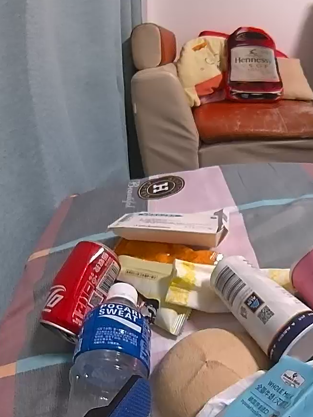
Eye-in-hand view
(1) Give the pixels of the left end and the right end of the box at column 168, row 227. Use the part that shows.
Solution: column 108, row 224 and column 227, row 233
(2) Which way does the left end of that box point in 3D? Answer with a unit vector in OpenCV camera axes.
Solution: x=-0.96, y=-0.08, z=0.28
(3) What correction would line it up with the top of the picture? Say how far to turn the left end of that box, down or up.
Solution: Turn it down by 4°
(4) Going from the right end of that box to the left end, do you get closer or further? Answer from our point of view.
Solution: Further
